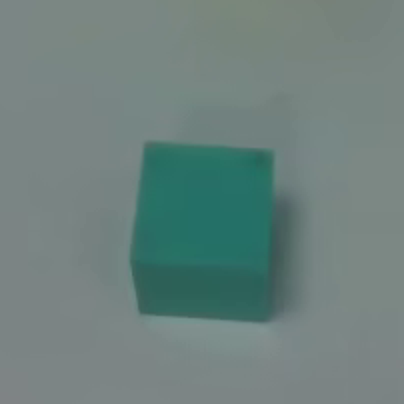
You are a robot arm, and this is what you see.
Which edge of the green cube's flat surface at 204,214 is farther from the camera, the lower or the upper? upper
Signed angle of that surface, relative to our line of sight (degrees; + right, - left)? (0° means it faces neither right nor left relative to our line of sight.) -2
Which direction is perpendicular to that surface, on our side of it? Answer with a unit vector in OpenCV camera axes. [-0.04, -0.45, -0.89]
